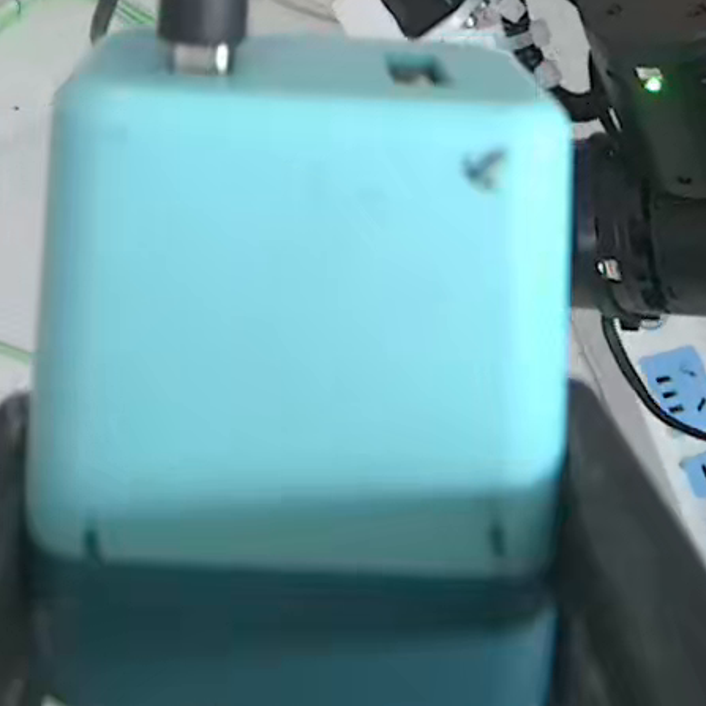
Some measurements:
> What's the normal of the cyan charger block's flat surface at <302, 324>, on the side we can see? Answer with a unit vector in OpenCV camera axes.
[0.04, 0.40, -0.92]
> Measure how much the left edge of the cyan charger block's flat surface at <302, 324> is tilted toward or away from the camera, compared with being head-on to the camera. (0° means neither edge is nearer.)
0 degrees.
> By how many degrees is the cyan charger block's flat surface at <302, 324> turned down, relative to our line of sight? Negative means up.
22
